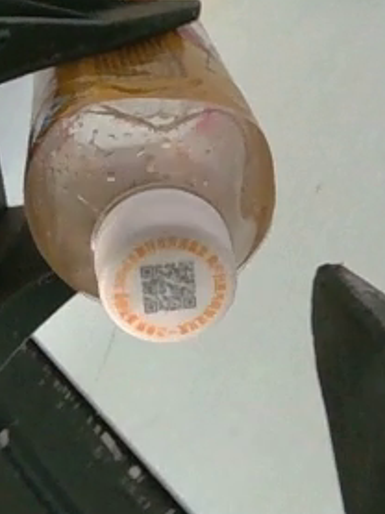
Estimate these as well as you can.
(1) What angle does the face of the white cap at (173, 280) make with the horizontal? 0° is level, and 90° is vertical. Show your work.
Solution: Normal (right, down, forward): [0.12, 0.46, -0.88]
Up: [-0.45, -0.22, -0.87]
Result: 53 degrees
